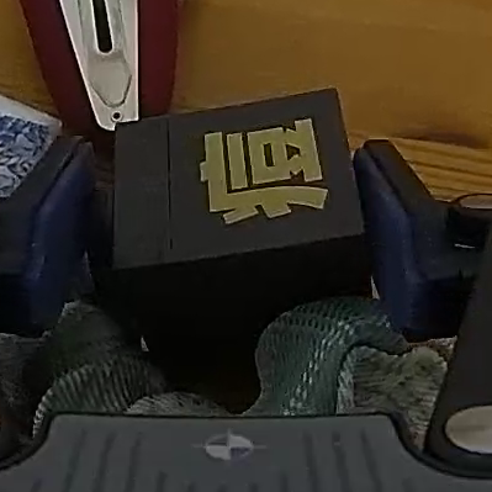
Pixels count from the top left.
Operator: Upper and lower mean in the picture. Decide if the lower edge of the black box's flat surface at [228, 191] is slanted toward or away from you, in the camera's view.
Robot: toward
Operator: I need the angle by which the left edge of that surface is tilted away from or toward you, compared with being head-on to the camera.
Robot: 12° away
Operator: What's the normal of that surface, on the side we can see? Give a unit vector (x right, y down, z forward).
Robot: (-0.16, -0.56, -0.81)
